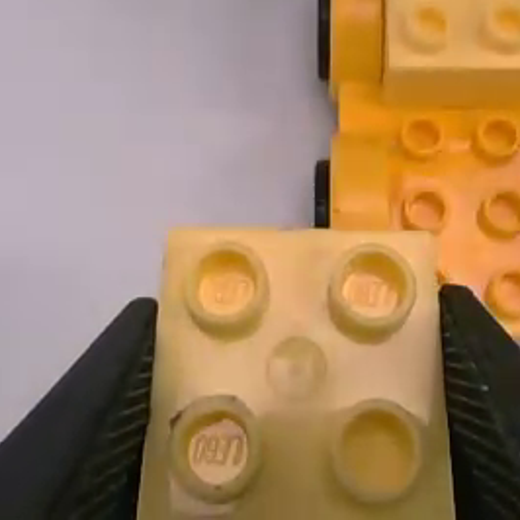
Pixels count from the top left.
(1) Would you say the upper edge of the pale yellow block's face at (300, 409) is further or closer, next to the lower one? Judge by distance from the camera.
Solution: Further
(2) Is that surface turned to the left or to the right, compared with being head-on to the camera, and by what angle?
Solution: Left by 2°
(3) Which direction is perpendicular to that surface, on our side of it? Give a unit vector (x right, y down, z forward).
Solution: x=-0.08, y=-0.31, z=-0.95
